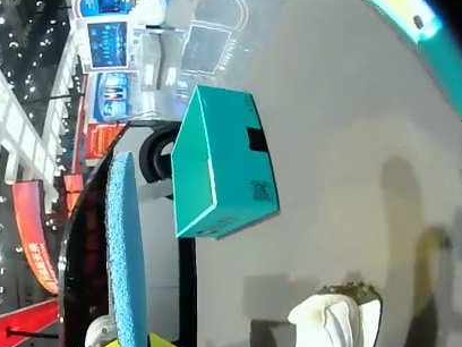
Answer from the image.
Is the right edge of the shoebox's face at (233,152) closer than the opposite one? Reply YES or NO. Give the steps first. Normal (right, down, forward): [0.42, -0.40, -0.82]
Result: NO
